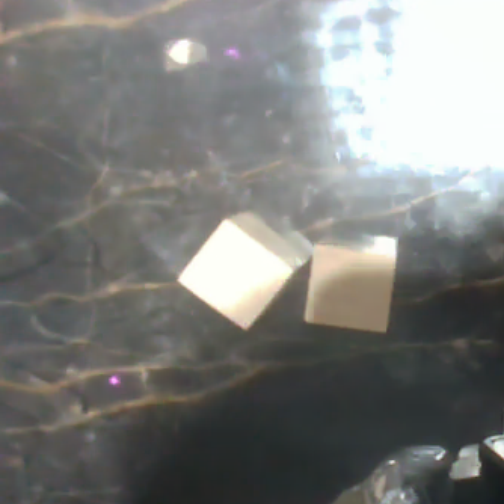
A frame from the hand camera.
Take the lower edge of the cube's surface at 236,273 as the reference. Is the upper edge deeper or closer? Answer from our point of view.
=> Closer
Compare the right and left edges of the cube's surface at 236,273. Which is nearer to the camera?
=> Right
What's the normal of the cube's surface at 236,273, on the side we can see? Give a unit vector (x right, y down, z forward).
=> [-0.21, 0.12, -0.97]
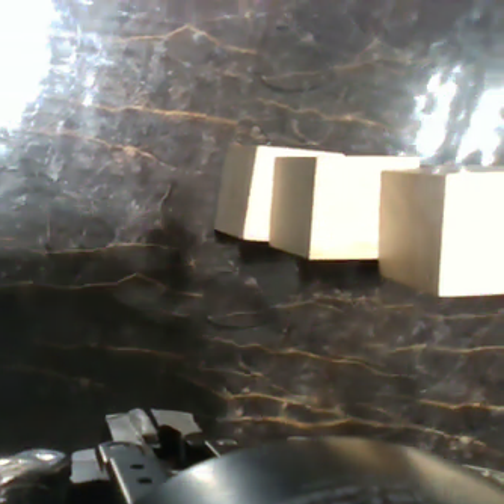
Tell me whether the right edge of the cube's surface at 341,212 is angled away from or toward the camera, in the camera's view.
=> Away
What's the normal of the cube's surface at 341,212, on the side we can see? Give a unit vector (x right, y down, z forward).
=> [0.31, 0.14, -0.94]
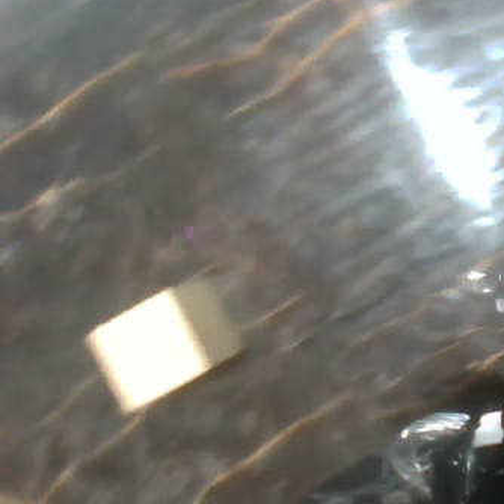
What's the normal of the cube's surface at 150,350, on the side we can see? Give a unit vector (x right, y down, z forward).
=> [-0.37, 0.07, -0.93]
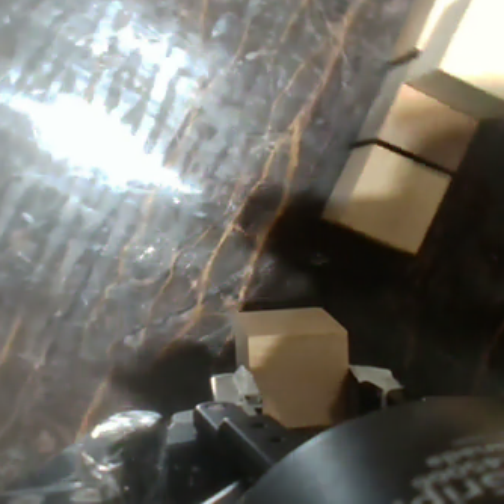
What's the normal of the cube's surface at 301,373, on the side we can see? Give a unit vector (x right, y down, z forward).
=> [0.16, -0.02, -0.99]
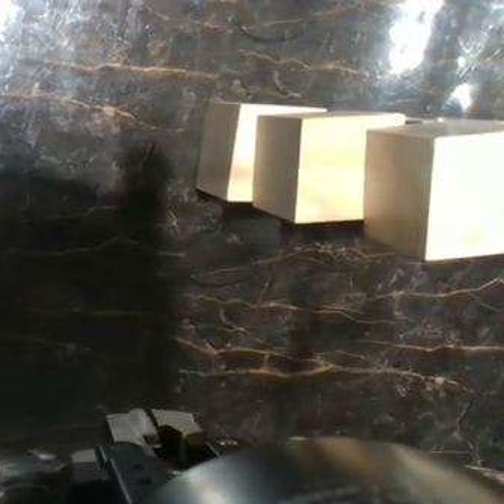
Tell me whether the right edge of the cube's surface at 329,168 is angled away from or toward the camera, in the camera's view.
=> Away
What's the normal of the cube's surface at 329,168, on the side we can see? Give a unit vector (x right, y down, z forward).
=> [0.35, 0.24, -0.91]
